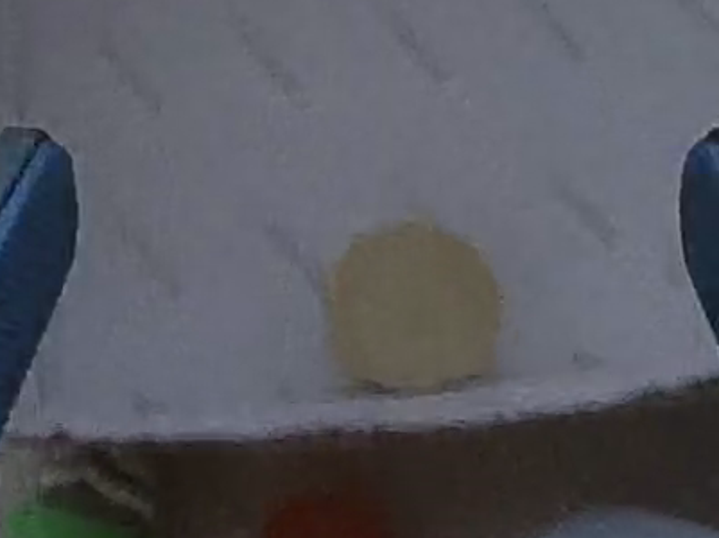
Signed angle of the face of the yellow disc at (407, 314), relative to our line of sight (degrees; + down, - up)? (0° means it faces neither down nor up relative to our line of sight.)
4
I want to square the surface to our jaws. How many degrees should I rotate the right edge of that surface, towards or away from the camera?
Turn it away from the camera by 1 degree
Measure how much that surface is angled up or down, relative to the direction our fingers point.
Up by 35 degrees
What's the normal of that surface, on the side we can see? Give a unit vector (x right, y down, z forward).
x=-0.02, y=0.03, z=-1.00
